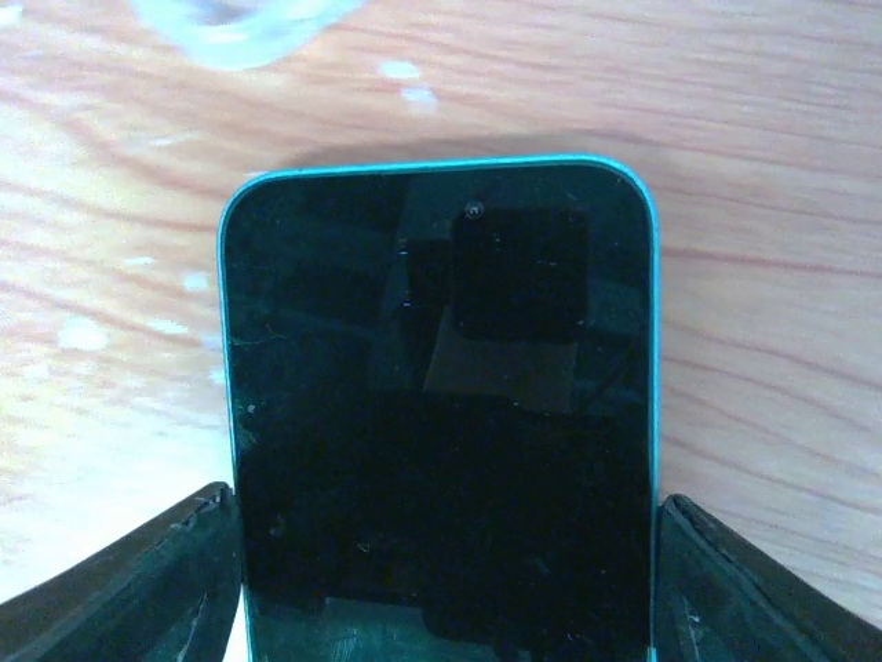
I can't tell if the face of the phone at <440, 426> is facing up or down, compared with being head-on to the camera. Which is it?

down

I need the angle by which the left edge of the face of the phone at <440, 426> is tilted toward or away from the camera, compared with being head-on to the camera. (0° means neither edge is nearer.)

away by 4°

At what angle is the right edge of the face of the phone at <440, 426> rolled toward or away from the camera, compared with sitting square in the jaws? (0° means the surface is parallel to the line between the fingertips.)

toward by 3°

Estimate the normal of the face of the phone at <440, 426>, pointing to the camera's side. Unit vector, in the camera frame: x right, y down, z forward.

[-0.07, 0.08, -0.99]

